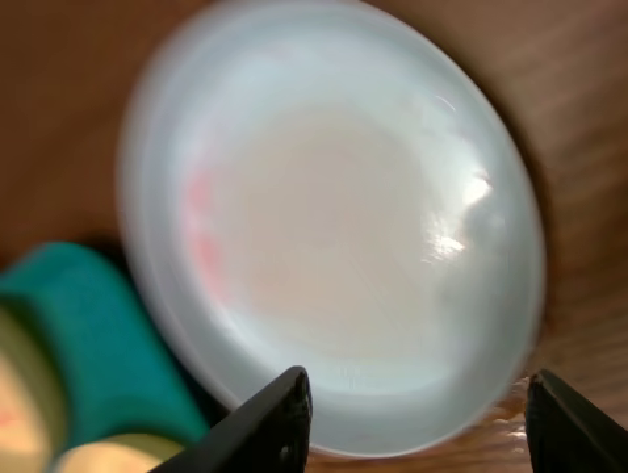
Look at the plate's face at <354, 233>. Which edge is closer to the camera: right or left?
right

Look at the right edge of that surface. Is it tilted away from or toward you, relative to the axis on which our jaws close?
toward

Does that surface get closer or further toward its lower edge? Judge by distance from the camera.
further

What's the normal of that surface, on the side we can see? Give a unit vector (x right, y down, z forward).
x=-0.51, y=0.28, z=-0.82

